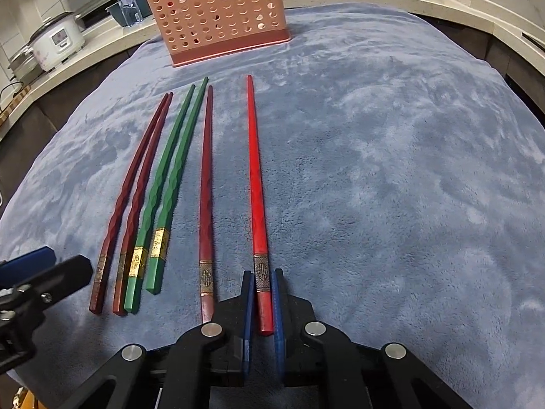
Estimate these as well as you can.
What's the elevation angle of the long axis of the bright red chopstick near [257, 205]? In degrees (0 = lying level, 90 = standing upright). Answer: 2°
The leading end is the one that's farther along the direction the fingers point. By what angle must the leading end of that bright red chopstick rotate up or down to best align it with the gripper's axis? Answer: turn it down by 39°
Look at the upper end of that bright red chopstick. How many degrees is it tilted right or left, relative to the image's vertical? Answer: left by 4°
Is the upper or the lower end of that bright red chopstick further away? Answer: the upper end
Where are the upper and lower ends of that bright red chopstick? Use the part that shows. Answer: [249, 75] and [267, 335]
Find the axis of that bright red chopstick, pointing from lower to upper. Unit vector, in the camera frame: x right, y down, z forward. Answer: x=-0.09, y=-0.78, z=0.62
